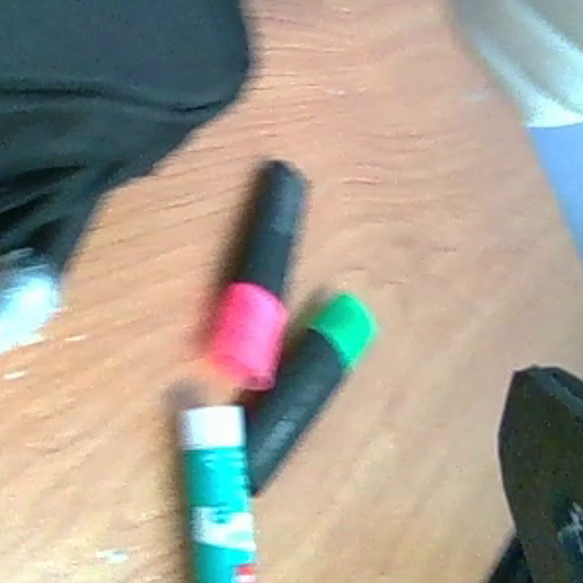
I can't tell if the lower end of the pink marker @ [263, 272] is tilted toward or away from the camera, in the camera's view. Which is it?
Toward the camera
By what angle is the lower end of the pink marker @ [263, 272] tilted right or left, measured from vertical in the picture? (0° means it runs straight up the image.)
14° left
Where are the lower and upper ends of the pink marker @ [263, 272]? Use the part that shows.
[235, 385] and [290, 163]
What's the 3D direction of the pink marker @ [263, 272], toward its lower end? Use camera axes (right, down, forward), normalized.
(-0.18, 0.80, -0.57)
